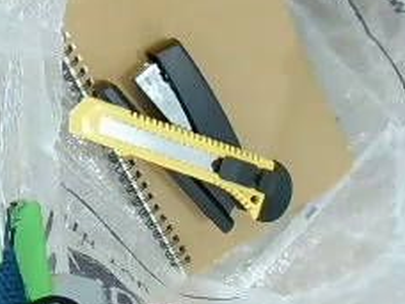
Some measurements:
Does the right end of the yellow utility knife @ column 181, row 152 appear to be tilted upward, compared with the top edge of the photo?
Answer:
no
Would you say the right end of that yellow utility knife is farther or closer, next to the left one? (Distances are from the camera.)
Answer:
farther
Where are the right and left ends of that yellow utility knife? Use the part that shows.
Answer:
column 292, row 195 and column 72, row 108
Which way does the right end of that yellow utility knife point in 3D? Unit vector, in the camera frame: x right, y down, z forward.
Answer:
(0.81, 0.33, 0.49)
